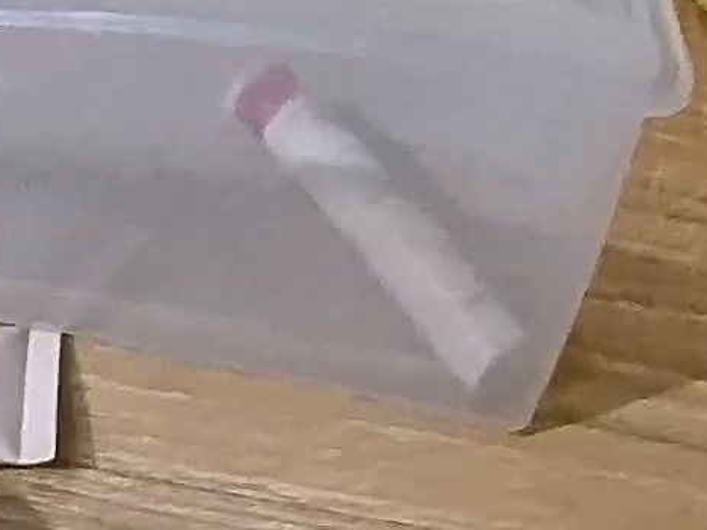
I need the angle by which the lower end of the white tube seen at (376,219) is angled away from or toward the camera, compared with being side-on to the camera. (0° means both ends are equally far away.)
away by 36°

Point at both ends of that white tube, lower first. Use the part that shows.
(494,368) and (247,80)

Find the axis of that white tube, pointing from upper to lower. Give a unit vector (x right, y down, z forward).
[0.56, 0.60, 0.58]

